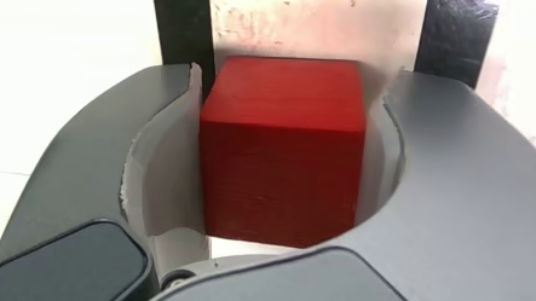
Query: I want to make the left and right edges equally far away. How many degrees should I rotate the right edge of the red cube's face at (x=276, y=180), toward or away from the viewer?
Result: Turn it 7 deg away from the viewer
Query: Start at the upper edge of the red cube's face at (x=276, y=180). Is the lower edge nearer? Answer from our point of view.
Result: No
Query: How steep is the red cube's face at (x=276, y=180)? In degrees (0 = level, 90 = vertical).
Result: 10 deg
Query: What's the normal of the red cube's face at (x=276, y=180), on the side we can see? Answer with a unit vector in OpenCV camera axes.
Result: (-0.12, 0.50, -0.86)
